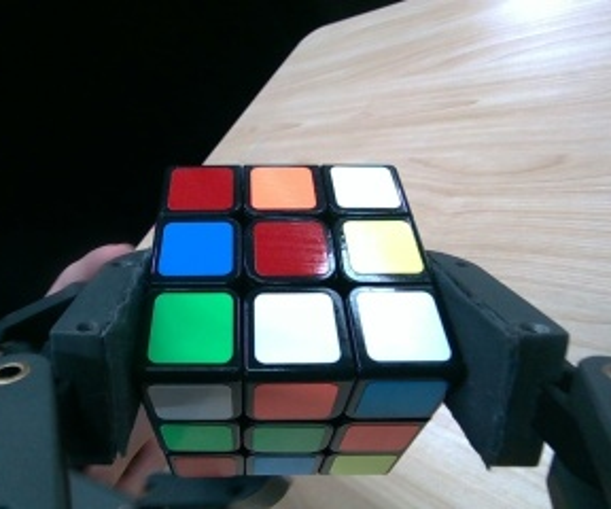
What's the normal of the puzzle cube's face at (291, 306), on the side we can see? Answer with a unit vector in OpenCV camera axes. [0.11, -0.60, -0.79]
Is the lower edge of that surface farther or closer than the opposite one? closer
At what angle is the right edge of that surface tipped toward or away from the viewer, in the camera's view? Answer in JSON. {"direction": "away", "degrees": 6}
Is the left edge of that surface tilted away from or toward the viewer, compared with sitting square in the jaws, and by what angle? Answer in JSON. {"direction": "none", "degrees": 0}
